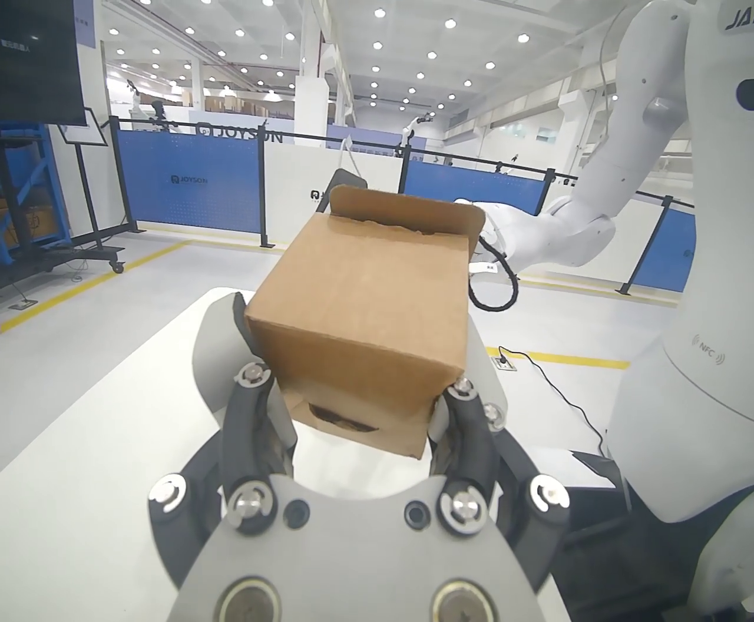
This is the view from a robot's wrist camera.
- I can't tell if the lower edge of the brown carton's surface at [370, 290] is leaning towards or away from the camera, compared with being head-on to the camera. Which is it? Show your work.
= Normal (right, down, forward): [0.09, -0.66, -0.74]
Result: towards
